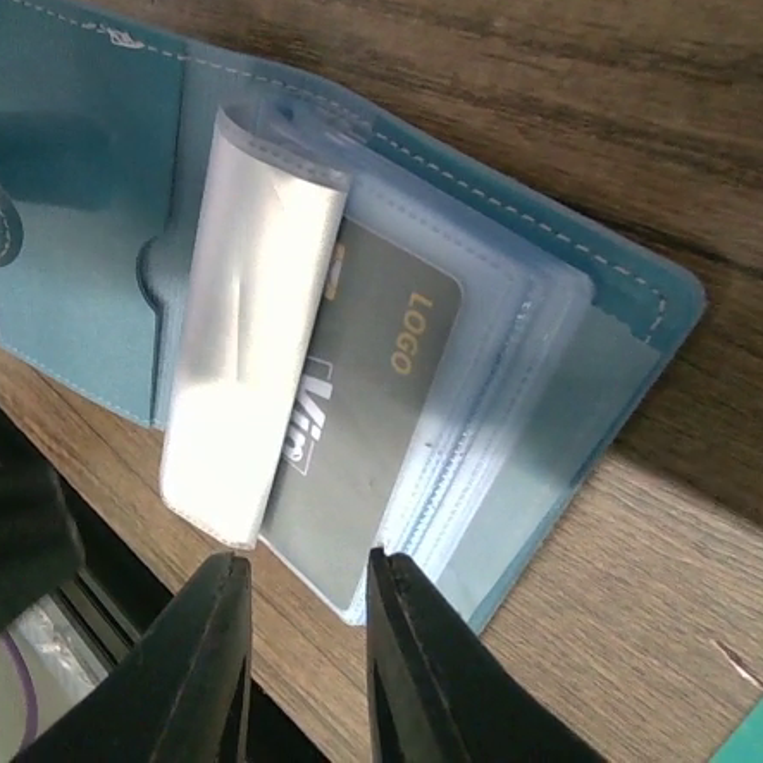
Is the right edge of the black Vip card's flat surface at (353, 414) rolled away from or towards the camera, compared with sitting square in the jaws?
Towards
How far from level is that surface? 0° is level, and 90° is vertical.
2 deg
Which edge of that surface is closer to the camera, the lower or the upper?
Upper
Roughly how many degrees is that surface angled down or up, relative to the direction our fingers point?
Down by 2 deg
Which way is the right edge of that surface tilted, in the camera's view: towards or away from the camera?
Towards
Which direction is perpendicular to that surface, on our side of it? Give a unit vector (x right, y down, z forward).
x=-0.61, y=0.37, z=-0.70
